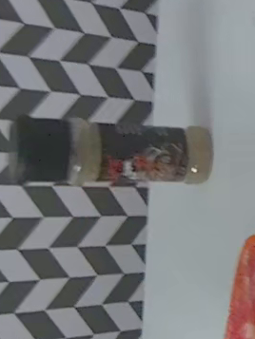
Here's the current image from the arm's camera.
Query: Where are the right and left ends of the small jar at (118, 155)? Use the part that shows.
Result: (211, 154) and (9, 157)
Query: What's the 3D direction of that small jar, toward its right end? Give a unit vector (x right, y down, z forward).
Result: x=0.97, y=-0.02, z=0.26
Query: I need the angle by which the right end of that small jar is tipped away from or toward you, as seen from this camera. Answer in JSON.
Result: {"direction": "away", "degrees": 15}
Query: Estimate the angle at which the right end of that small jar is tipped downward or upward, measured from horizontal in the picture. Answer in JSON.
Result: {"direction": "up", "degrees": 1}
